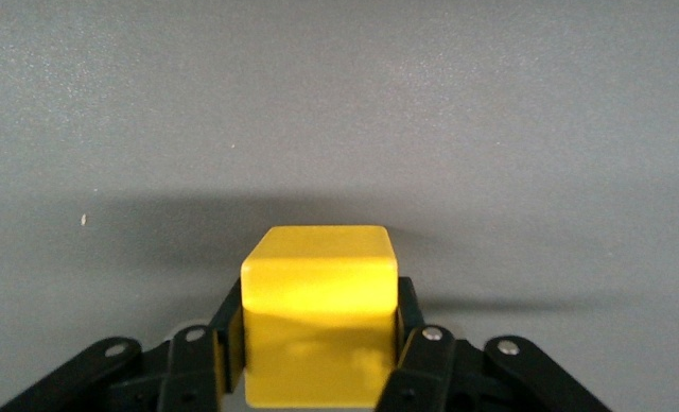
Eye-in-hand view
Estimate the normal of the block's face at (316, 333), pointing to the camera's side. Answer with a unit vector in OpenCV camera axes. (-0.01, 0.16, -0.99)
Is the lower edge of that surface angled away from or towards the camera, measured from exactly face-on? Away.
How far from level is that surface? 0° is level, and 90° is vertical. 1°.
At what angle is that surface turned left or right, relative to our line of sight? Left by 4°.
